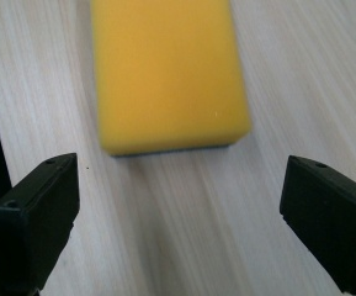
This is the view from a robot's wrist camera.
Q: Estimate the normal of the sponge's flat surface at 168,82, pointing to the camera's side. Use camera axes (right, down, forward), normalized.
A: (0.09, -0.17, -0.98)
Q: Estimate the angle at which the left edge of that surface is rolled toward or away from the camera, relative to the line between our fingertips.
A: 0°
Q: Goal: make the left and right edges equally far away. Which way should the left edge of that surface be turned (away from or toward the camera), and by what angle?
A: Turn it 3° away from the camera
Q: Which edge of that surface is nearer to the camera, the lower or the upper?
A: Lower
